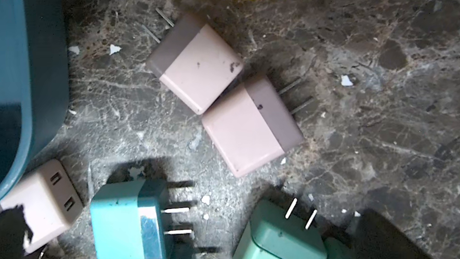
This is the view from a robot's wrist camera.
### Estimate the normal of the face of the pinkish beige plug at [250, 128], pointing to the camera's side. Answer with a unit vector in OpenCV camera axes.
(-0.04, 0.30, -0.95)

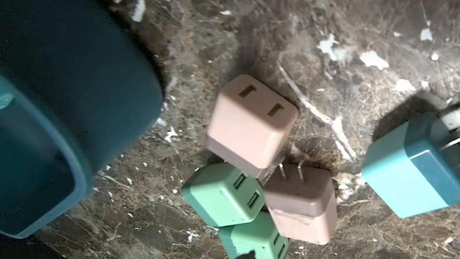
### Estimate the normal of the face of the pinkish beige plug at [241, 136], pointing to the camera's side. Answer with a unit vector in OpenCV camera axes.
(-0.56, 0.54, -0.63)

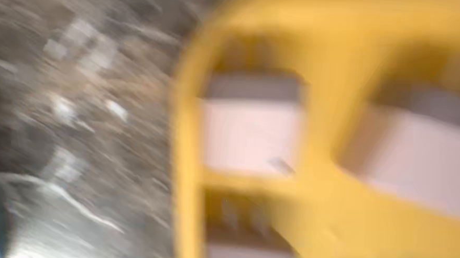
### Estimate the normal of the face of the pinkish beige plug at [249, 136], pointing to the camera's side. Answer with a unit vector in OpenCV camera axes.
(0.26, 0.22, -0.94)

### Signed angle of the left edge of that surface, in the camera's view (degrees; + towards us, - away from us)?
17

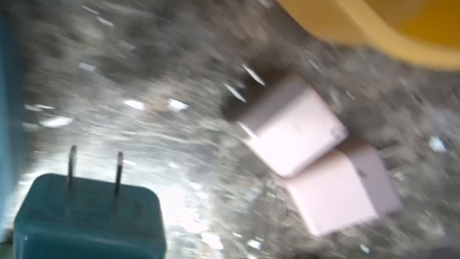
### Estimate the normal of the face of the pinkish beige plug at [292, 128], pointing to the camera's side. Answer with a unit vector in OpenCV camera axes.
(0.33, 0.26, -0.91)

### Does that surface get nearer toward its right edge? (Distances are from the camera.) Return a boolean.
false

